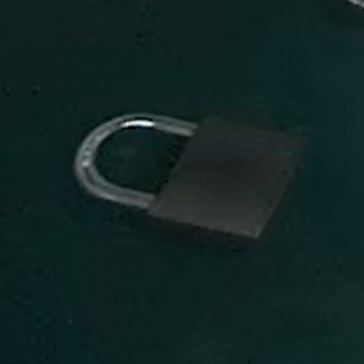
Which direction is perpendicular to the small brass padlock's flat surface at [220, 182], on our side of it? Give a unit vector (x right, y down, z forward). x=0.14, y=-0.35, z=-0.93
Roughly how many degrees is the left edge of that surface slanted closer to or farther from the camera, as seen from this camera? closer to the camera by 9 deg
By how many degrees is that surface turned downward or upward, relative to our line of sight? upward by 21 deg
